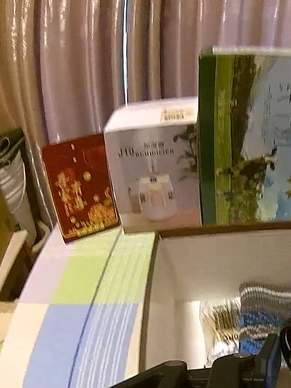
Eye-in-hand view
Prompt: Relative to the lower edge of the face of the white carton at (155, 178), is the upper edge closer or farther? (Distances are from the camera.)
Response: Closer

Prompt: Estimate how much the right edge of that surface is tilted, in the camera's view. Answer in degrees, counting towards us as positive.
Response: 9

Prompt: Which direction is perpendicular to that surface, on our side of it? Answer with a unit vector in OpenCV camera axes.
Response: x=-0.15, y=0.51, z=-0.84

